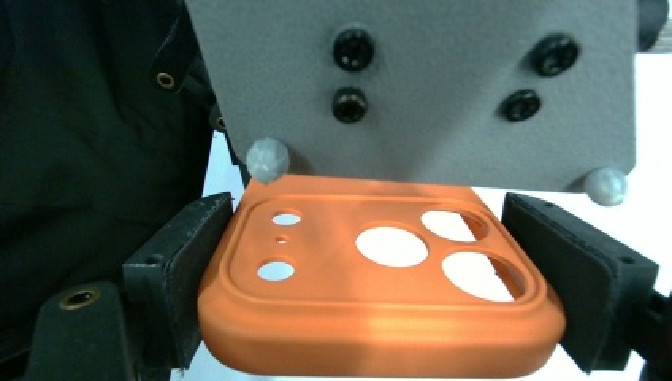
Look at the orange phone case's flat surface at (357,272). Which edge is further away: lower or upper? upper
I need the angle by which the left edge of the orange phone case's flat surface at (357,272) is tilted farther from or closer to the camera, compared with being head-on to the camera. closer by 6°
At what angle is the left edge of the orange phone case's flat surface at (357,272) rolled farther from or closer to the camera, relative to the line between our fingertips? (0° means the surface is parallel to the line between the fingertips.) closer by 2°
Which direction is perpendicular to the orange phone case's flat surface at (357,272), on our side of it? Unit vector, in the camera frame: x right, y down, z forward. (0.04, -0.81, -0.58)
